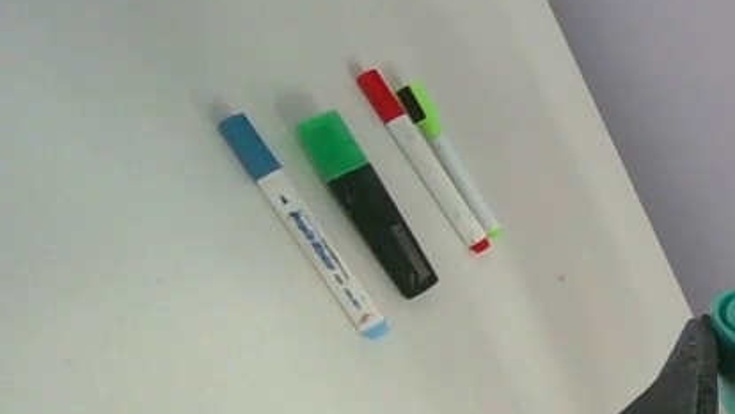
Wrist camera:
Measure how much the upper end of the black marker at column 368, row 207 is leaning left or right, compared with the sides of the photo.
left by 33°
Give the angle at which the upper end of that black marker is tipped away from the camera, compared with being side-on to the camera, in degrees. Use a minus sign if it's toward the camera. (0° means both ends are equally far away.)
1
